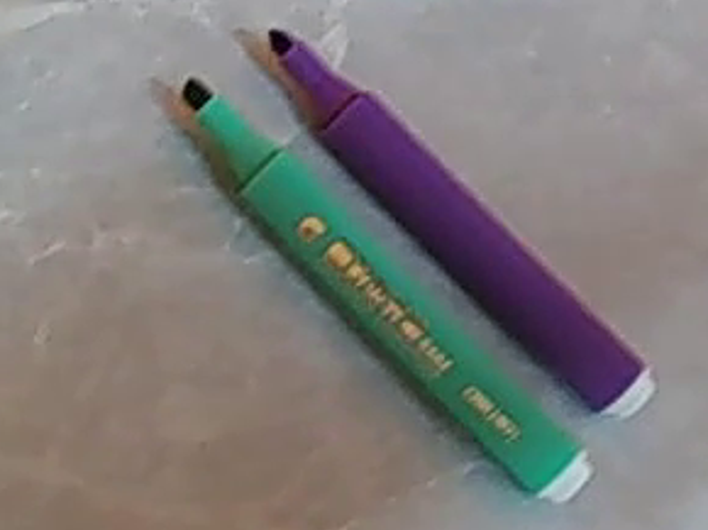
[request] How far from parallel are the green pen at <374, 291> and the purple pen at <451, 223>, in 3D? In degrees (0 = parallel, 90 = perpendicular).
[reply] 2°
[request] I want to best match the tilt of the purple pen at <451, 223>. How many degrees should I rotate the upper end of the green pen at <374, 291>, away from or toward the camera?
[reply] turn it 2° away from the camera
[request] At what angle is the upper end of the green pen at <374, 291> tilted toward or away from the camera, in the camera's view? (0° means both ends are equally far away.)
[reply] 0°
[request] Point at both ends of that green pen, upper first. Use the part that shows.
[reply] <181, 86> and <574, 493>
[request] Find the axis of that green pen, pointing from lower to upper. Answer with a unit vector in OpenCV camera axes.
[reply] [-0.70, -0.71, 0.02]
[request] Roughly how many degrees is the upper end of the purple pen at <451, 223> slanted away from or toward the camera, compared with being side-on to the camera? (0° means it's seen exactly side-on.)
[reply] 2° away from the camera
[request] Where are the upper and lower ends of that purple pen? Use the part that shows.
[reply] <268, 36> and <638, 409>
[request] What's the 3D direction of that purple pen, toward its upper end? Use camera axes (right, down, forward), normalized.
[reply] [-0.71, -0.70, 0.07]
